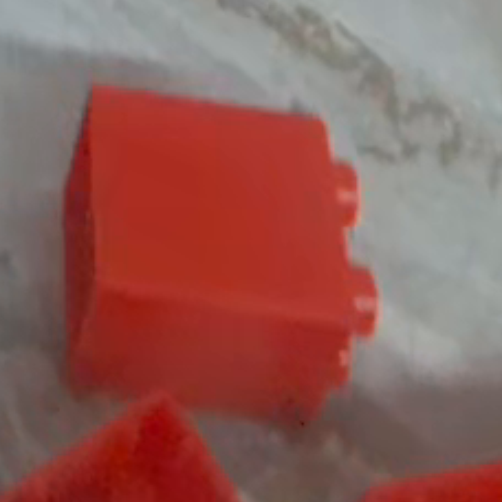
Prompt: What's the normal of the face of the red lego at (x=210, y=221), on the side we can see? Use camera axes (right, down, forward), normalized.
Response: [0.25, -0.43, -0.87]

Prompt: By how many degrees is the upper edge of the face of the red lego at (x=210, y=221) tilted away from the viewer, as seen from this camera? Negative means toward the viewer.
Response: 27

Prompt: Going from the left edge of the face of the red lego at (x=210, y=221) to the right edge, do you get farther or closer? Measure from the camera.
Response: farther

